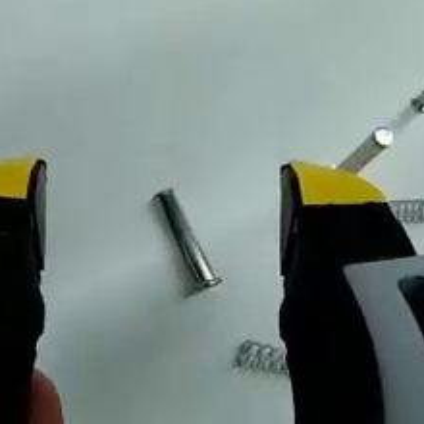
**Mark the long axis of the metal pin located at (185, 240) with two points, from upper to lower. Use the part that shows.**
(162, 191) and (210, 287)

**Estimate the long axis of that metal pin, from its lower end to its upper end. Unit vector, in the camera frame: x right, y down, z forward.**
[-0.44, -0.88, 0.18]

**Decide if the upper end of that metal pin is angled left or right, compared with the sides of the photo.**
Left.

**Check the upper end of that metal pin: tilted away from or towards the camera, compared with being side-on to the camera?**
Away.

